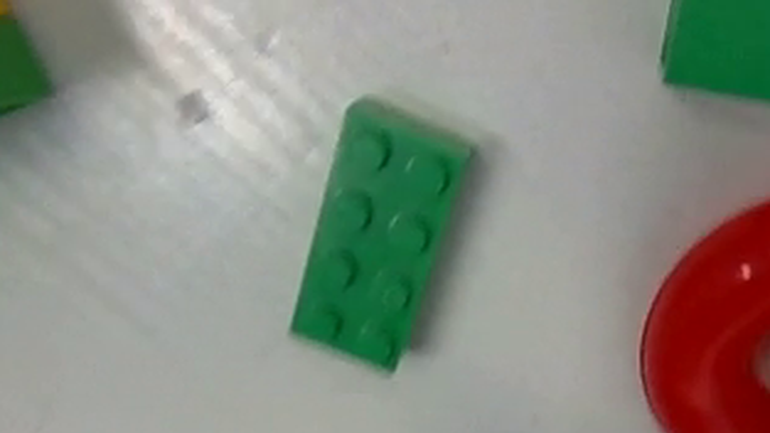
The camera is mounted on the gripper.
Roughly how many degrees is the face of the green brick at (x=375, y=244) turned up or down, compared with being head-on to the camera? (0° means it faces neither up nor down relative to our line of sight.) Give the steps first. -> Normal (right, down, forward): x=-0.27, y=0.20, z=-0.94
Result: Down by 14°
